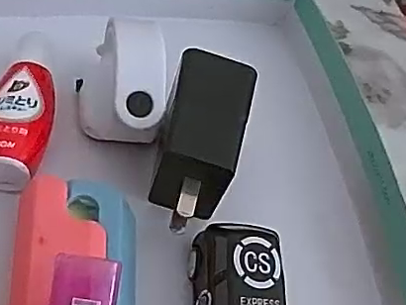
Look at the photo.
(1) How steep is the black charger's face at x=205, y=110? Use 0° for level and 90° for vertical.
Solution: 6°
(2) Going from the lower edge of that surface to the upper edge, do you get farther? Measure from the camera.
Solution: yes
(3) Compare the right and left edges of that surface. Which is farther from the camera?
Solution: the right edge
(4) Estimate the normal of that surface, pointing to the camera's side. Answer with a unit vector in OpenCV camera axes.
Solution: [0.27, -0.49, -0.83]
